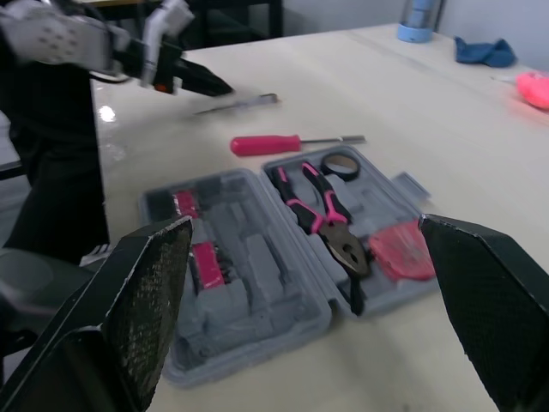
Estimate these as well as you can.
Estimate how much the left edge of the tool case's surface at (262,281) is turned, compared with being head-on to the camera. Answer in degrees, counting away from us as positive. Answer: 4
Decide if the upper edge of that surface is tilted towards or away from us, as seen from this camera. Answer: away
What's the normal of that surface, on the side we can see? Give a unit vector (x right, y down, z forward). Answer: [-0.03, -0.74, -0.67]
